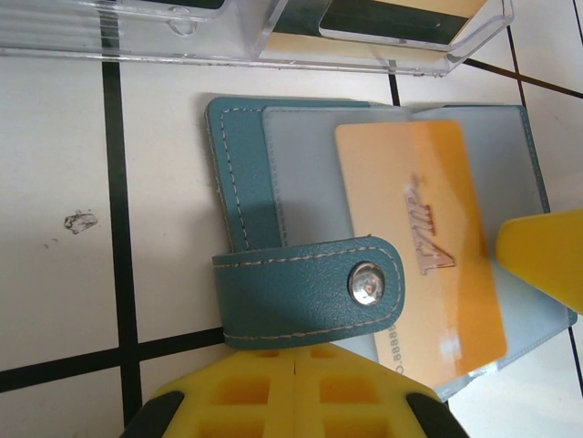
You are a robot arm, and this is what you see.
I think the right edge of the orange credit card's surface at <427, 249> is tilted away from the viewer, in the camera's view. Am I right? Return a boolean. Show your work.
Normal (right, down, forward): x=0.42, y=-0.14, z=-0.90
Result: true

